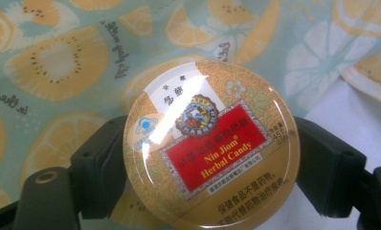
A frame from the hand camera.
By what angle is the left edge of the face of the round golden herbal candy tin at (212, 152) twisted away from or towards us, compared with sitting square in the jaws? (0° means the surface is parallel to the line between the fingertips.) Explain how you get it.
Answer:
Normal (right, down, forward): (0.05, -0.13, -0.99)
Line between the fingertips: (1.00, 0.00, 0.02)
Result: 2 deg towards us.
